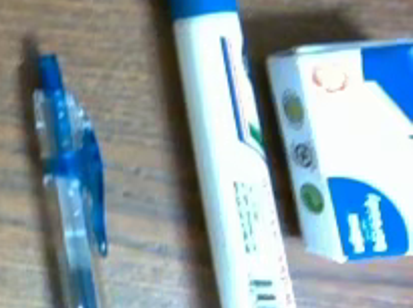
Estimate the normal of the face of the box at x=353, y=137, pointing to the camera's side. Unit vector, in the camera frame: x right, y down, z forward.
[0.45, 0.05, -0.89]
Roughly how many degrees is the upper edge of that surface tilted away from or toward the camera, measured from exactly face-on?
toward the camera by 1 degree
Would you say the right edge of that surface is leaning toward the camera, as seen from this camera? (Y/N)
N
